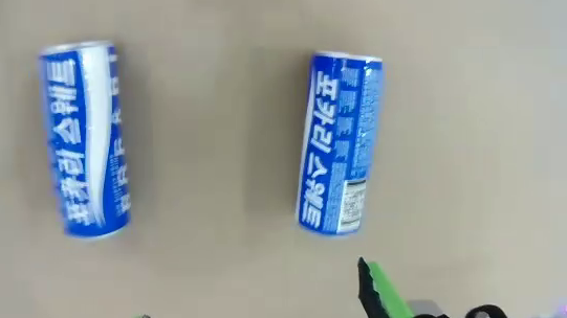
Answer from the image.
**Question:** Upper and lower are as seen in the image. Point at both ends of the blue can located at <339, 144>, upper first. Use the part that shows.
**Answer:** <348, 53> and <327, 235>

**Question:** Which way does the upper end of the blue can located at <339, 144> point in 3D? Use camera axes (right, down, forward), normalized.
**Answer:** x=0.07, y=-0.96, z=-0.28

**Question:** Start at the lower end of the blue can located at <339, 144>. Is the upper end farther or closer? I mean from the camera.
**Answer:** closer

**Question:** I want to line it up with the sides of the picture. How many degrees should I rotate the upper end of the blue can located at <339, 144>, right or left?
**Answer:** turn it left by 6°

